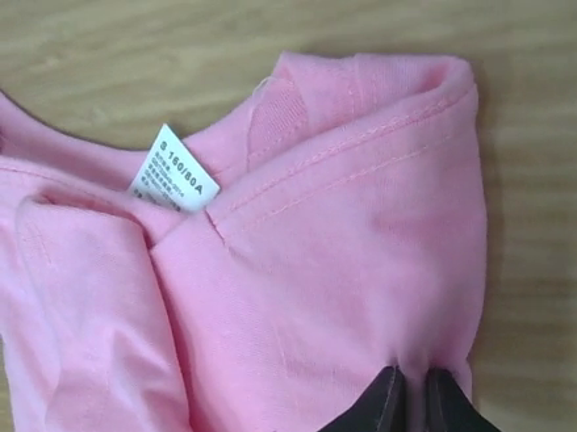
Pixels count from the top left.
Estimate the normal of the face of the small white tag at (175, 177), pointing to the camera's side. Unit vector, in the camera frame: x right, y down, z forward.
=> [-0.61, 0.09, -0.79]
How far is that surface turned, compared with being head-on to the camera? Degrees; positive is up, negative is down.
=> -4
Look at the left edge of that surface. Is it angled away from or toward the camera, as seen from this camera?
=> away
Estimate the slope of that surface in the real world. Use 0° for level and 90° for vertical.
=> 1°
